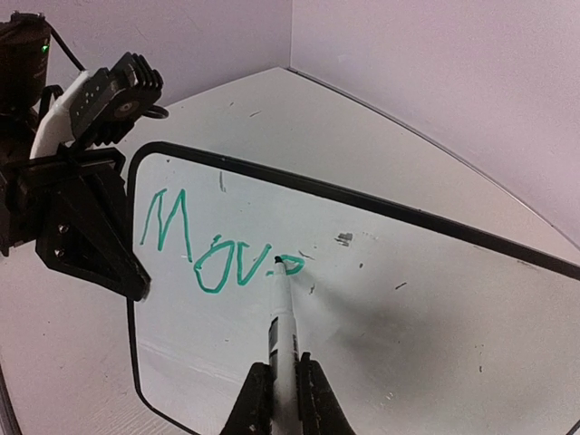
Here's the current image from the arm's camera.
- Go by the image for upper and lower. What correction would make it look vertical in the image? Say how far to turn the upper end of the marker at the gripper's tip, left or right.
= turn it right by 2°
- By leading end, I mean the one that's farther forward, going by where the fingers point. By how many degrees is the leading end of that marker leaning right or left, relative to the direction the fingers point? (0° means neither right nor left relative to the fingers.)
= left by 1°
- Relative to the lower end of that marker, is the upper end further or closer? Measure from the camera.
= further
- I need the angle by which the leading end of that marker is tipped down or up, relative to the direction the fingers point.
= up by 1°
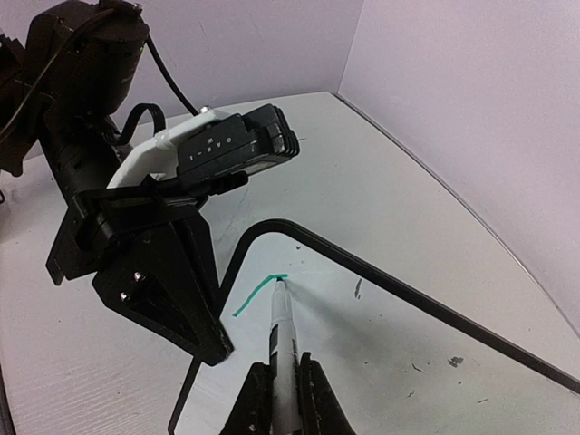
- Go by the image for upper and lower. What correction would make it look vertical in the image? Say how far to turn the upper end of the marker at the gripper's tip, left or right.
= turn it right by 3°
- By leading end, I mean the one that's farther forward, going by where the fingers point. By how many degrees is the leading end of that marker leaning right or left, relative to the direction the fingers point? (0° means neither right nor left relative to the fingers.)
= left by 2°
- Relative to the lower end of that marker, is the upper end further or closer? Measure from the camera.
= further
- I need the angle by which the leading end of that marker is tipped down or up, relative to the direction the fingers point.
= down by 5°
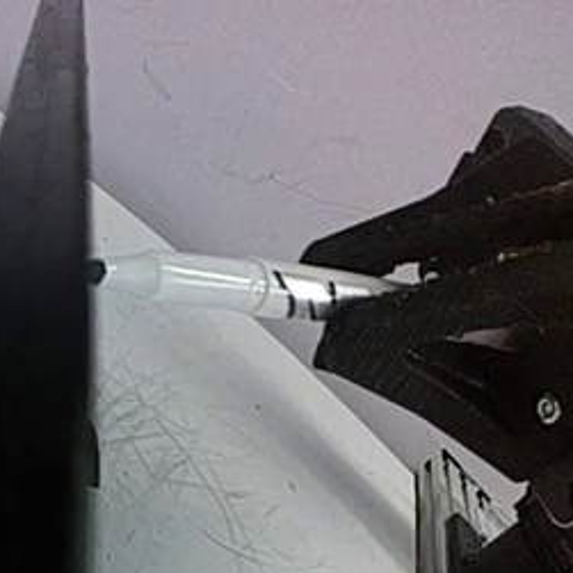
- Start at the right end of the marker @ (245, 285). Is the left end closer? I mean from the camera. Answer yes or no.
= yes
